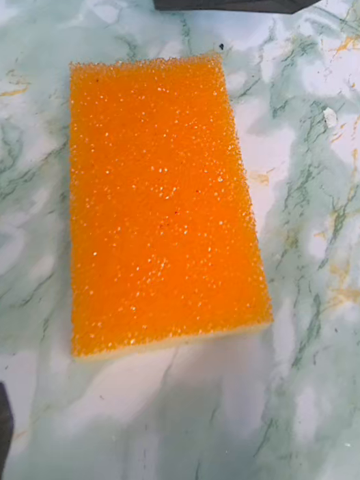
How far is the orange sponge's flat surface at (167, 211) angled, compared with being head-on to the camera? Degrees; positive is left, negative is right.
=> 0
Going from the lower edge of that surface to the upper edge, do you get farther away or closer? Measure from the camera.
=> Farther away
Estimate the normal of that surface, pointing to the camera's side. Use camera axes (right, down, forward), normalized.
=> (0.03, -0.33, -0.94)
